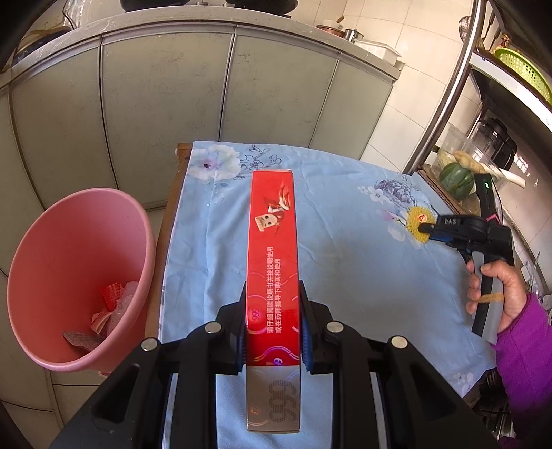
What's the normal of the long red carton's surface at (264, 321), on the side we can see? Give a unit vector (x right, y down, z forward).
(0.08, -0.42, -0.90)
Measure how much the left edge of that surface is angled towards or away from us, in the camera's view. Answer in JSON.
{"direction": "towards", "degrees": 2}
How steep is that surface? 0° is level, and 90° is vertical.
20 degrees.
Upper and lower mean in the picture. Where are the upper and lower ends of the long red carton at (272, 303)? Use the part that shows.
(271, 170) and (274, 433)
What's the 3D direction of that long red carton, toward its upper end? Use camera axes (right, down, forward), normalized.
(-0.02, -0.90, 0.43)
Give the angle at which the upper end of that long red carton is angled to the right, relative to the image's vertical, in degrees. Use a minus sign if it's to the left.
-1
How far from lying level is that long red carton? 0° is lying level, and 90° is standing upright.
17 degrees.
